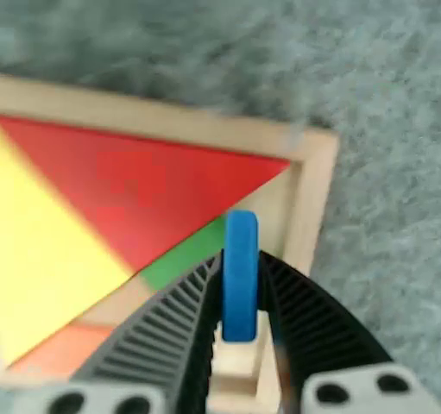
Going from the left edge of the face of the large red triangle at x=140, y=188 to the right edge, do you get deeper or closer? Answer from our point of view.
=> closer
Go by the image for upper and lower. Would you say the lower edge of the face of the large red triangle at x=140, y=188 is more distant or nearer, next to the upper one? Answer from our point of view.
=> more distant
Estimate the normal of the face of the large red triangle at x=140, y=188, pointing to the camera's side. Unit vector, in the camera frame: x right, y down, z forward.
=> [-0.15, 0.34, -0.93]
